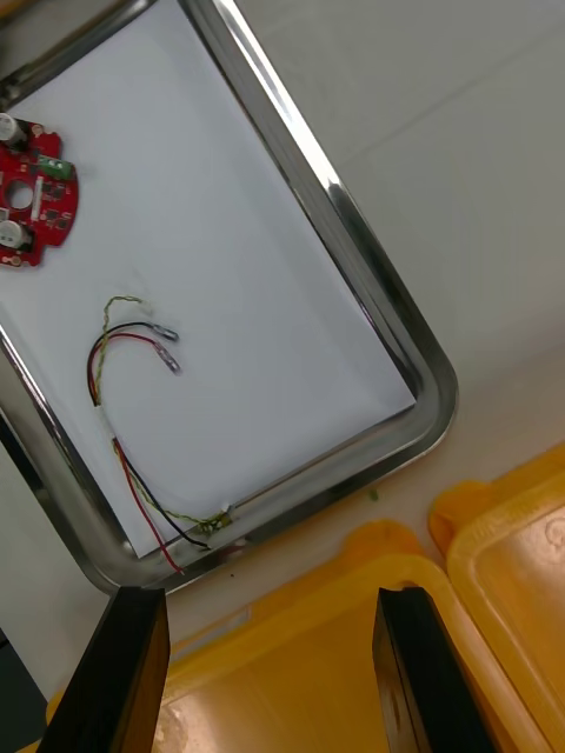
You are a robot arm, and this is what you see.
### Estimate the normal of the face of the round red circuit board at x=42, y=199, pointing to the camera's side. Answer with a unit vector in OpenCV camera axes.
(0.09, 0.13, -0.99)

